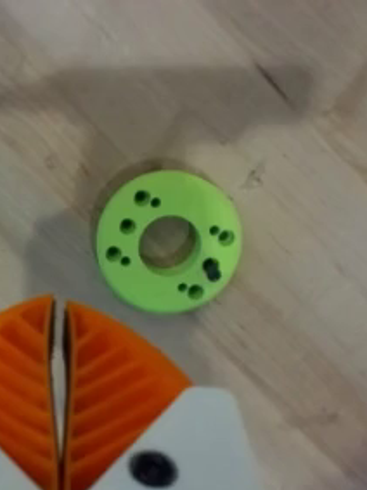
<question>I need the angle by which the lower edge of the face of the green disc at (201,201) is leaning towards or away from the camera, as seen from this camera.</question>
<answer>9° away</answer>
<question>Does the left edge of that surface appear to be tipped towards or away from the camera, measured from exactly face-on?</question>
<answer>towards</answer>
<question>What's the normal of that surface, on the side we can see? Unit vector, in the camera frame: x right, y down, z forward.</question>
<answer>x=0.17, y=0.22, z=-0.96</answer>
